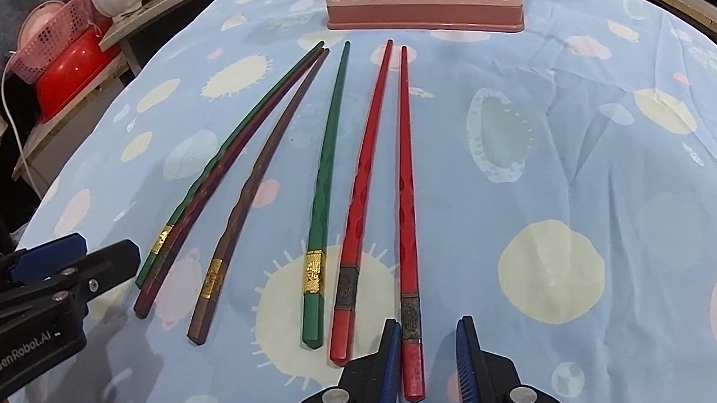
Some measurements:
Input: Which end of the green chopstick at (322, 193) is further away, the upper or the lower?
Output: Upper
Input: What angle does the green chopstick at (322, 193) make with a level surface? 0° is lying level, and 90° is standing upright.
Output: 1 degree
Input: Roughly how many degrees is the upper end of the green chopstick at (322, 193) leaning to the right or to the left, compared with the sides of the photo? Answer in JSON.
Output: {"direction": "right", "degrees": 7}
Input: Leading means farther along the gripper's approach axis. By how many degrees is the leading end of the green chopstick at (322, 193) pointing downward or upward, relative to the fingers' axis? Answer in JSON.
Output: {"direction": "up", "degrees": 43}
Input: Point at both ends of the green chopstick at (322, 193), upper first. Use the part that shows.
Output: (347, 41) and (312, 348)
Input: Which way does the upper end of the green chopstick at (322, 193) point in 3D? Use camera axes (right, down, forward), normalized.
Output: [0.02, -0.77, 0.64]
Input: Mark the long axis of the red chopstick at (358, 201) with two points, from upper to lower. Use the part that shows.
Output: (390, 40) and (338, 365)
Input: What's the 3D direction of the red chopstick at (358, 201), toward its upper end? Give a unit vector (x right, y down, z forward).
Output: [0.12, -0.78, 0.62]
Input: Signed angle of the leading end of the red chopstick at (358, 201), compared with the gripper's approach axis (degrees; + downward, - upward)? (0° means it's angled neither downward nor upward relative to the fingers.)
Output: -43
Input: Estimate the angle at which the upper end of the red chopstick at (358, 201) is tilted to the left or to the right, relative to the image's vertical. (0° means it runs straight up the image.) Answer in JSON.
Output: {"direction": "right", "degrees": 9}
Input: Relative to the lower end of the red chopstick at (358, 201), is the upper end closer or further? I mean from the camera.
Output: Further
